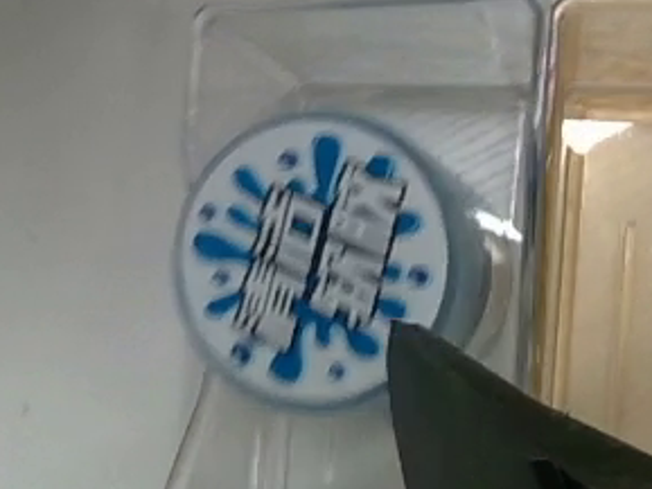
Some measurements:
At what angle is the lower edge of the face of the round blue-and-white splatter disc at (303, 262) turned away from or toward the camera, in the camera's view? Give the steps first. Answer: Normal (right, down, forward): [-0.30, -0.06, -0.95]
Result: 3° toward the camera.
